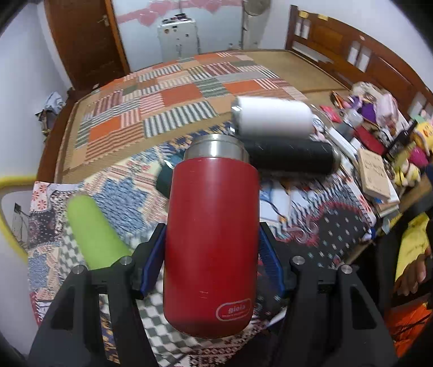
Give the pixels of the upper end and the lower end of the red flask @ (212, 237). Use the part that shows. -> (218, 134) and (206, 338)
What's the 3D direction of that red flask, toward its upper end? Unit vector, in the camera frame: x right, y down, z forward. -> [0.05, -0.94, 0.33]
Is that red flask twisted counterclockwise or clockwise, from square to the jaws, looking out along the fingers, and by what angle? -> 4 degrees clockwise
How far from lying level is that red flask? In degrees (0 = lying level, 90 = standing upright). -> 10 degrees
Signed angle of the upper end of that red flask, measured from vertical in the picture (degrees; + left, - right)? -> -3
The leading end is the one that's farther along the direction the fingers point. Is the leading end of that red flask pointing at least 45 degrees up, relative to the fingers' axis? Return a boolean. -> true
